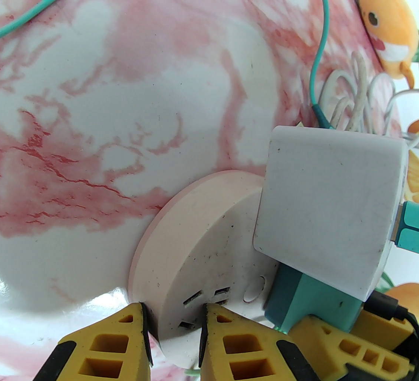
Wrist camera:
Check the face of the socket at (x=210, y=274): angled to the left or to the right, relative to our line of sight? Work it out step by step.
Normal (right, down, forward): [0.59, 0.23, -0.77]
Result: To the right

